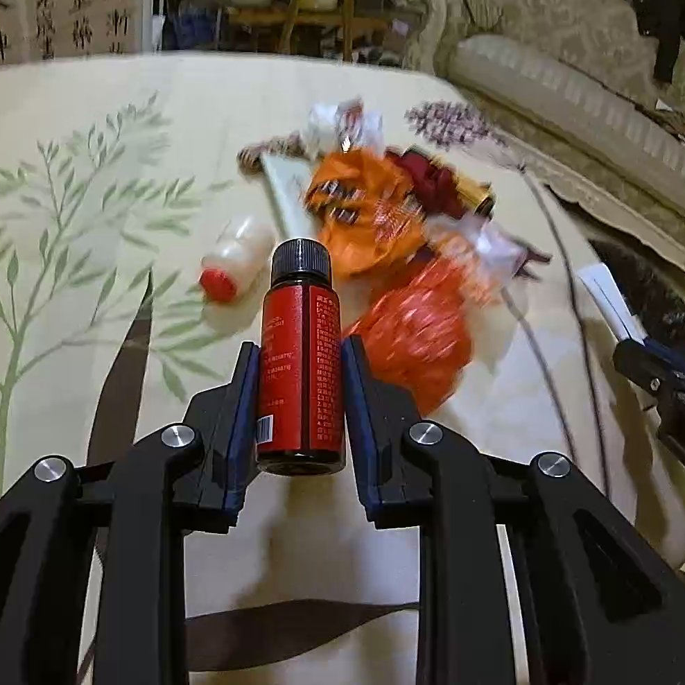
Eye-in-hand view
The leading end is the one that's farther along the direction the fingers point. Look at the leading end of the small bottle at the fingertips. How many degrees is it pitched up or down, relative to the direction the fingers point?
up by 33 deg
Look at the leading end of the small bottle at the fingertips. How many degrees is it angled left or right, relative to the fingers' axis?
right by 2 deg
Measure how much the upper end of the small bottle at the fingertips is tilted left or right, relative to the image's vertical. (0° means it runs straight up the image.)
right by 2 deg
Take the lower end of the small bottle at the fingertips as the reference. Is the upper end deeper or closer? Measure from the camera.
deeper
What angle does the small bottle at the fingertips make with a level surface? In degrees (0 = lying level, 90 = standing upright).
4 deg
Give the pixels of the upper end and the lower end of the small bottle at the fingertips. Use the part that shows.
x=301, y=239 and x=294, y=475
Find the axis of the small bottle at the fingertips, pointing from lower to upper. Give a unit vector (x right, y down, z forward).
x=-0.03, y=-0.88, z=0.48
